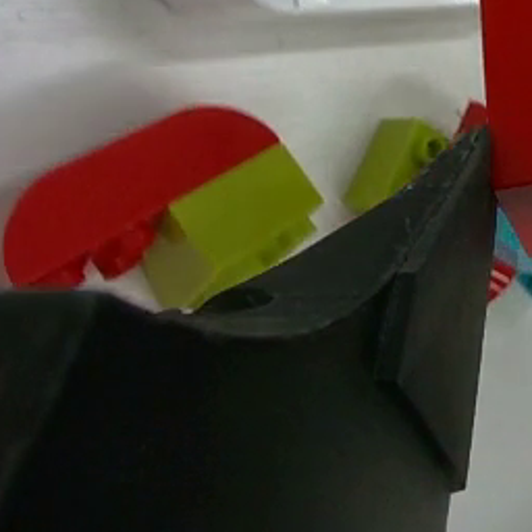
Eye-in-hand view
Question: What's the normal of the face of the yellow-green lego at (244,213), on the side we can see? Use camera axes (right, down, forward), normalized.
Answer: x=0.30, y=-0.22, z=-0.93

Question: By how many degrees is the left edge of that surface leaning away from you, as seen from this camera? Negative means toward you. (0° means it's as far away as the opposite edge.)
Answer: -17

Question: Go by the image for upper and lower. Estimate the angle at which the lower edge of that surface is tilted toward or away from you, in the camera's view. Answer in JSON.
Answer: {"direction": "toward", "degrees": 17}

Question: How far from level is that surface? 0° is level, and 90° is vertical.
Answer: 23 deg

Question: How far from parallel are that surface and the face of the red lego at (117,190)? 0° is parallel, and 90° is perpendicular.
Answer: 3 deg

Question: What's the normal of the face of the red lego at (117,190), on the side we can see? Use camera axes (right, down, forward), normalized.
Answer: x=0.26, y=-0.24, z=-0.93

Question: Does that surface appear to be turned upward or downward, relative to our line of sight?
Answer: Up

